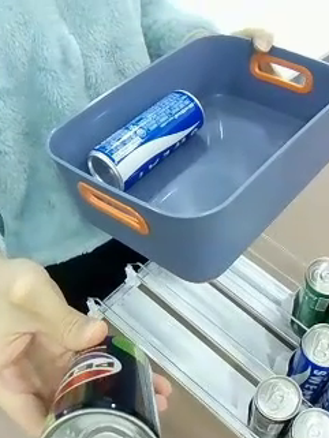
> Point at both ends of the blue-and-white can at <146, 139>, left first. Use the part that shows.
<97, 180> and <197, 99>
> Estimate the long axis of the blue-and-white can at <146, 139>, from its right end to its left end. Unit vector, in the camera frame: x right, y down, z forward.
(-0.66, 0.62, -0.42)
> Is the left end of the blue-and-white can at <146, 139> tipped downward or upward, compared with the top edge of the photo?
down
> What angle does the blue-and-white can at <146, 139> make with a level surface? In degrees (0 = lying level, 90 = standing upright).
1 deg
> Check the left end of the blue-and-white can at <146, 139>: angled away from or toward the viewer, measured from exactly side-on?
toward
